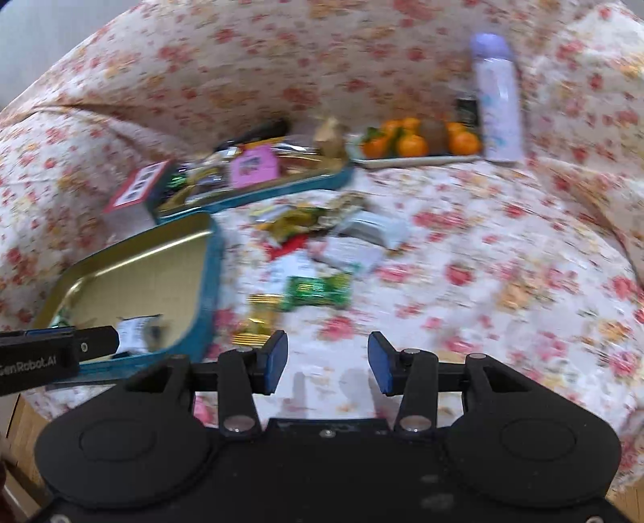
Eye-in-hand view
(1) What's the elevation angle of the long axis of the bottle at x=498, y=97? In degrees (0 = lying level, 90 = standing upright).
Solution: 68 deg
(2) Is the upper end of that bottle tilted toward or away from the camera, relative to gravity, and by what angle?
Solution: away by 21 deg
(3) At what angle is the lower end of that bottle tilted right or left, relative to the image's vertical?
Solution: right by 6 deg
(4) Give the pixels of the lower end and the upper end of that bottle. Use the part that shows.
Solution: x=502, y=162 and x=489, y=33
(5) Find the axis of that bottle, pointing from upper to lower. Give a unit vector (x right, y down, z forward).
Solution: (0.11, 0.92, 0.37)
